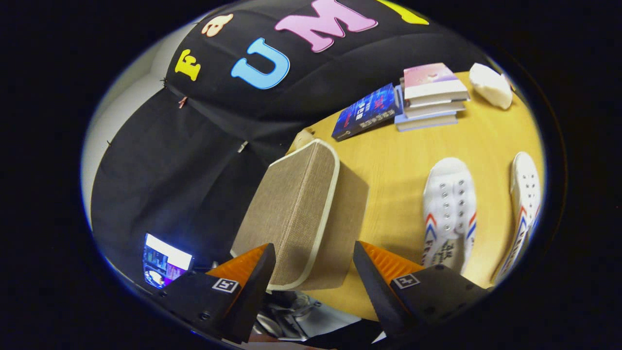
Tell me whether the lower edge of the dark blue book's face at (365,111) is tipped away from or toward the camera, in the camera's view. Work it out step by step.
Normal (right, down, forward): [-0.78, -0.48, -0.40]
Result: toward
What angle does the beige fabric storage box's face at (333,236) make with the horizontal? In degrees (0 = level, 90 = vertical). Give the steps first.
Normal (right, down, forward): [0.70, -0.14, -0.70]
Up: [-0.68, -0.52, -0.51]
Result: 88°
